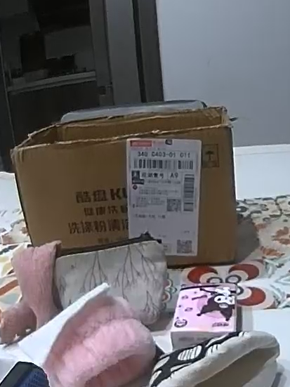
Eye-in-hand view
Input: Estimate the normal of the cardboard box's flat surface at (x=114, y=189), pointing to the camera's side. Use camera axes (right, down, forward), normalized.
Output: (-0.13, 0.34, -0.93)
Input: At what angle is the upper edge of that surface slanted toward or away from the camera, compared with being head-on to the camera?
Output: 20° toward
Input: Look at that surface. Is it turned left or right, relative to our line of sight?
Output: left
